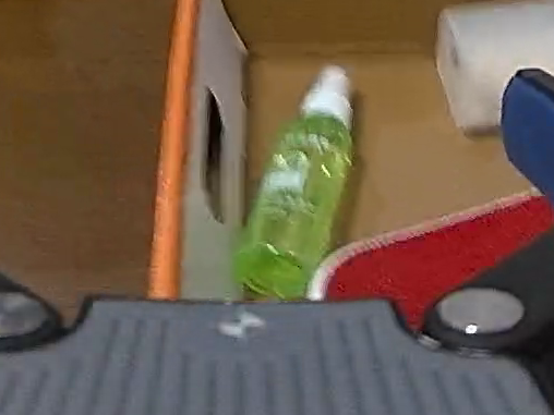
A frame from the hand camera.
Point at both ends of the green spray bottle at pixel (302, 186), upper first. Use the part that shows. (340, 67) and (263, 303)
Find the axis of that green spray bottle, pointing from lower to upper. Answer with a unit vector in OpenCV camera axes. (0.25, -0.74, 0.62)
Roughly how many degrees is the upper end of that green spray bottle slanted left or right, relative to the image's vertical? 18 degrees right.
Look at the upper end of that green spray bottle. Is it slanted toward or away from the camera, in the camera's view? Away from the camera.
